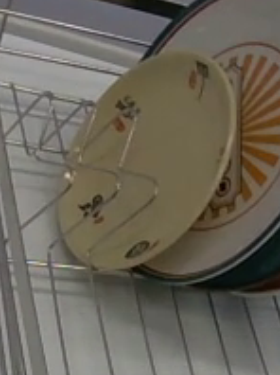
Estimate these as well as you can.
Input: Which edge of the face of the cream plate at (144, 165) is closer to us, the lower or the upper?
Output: lower
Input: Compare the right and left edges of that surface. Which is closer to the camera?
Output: right
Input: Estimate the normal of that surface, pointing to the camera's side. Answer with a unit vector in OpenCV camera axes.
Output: x=-0.64, y=-0.40, z=-0.65
